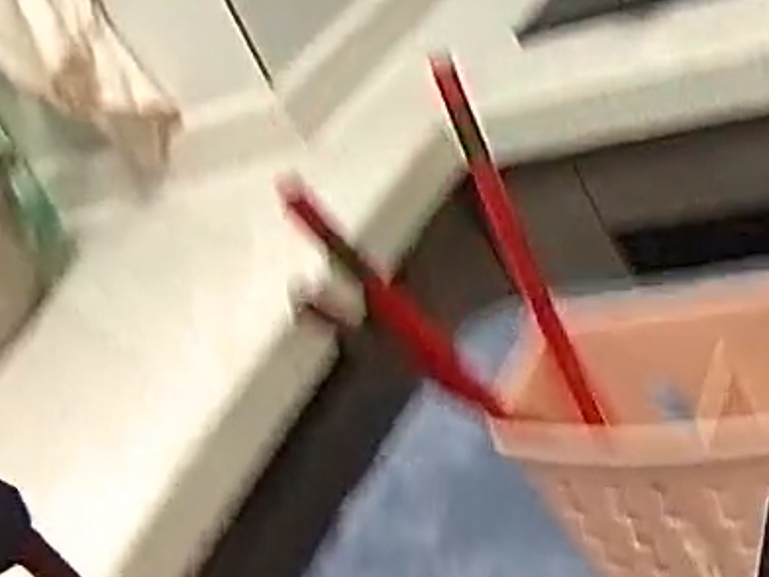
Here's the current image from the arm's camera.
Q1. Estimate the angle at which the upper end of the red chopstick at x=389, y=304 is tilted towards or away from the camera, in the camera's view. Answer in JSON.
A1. {"direction": "towards", "degrees": 20}

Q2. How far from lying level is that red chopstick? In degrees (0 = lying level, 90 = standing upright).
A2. 79°

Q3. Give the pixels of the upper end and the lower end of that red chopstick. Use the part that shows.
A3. x=282, y=181 and x=501, y=424

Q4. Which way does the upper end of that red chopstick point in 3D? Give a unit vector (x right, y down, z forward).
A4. (-0.64, -0.70, -0.32)

